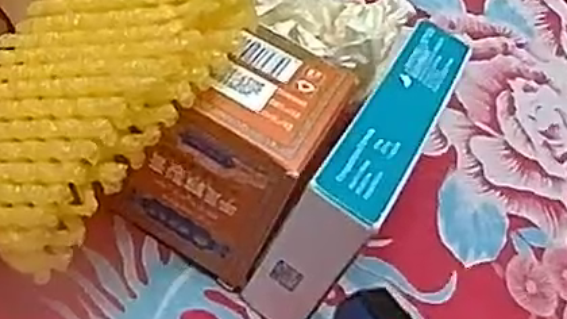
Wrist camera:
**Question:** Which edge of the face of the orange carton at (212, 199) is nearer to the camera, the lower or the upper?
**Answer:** upper

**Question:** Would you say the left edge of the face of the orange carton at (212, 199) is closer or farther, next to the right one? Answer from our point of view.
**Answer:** farther

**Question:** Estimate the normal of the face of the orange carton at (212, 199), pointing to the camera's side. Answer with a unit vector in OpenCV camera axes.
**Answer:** x=-0.34, y=0.57, z=-0.75

